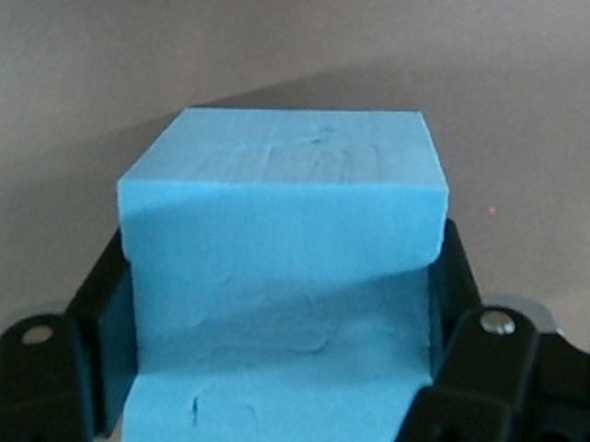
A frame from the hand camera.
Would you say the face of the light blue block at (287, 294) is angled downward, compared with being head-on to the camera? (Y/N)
Y
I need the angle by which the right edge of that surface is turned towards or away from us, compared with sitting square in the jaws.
0°
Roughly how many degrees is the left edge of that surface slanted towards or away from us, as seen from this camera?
4° away from us
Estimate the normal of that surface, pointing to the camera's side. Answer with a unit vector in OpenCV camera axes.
[-0.05, 0.35, -0.94]
